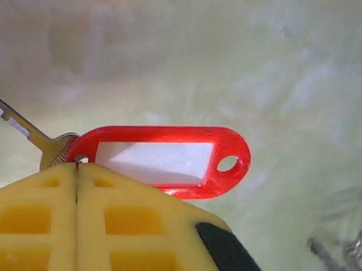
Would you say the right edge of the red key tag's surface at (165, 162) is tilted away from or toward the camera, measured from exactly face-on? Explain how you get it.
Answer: Normal (right, down, forward): [0.31, 0.48, -0.82]
Result: away
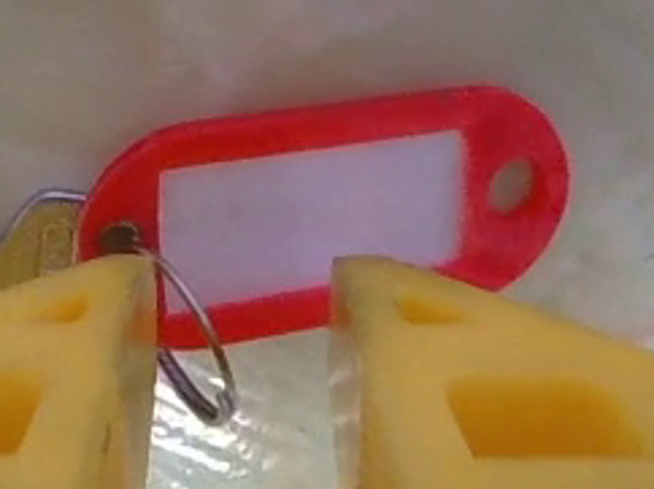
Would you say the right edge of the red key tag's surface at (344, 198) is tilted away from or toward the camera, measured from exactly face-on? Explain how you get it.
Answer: Normal (right, down, forward): [0.27, 0.47, -0.84]
Result: away
